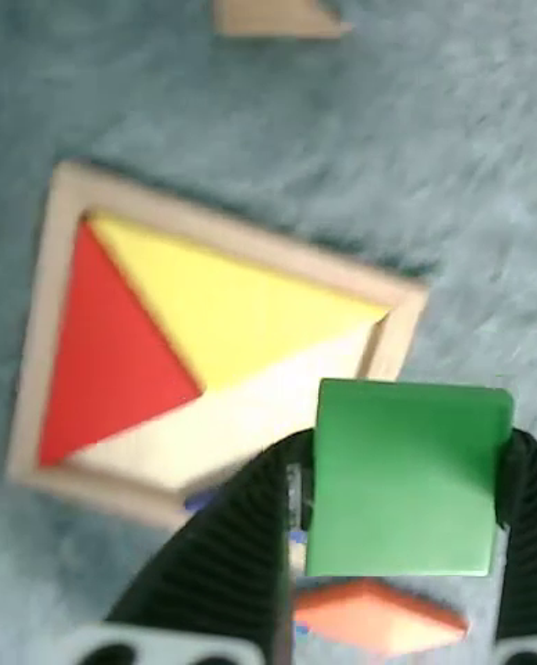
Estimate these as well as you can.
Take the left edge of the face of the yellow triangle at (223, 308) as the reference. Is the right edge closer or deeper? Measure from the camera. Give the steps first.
Normal (right, down, forward): [-0.21, 0.34, -0.92]
Result: Closer.
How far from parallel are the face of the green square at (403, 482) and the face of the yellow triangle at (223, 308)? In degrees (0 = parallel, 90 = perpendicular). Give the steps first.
Normal (right, down, forward): [-0.17, 0.11, -0.98]
Other normal: [-0.21, 0.34, -0.92]
Result: 13 deg.
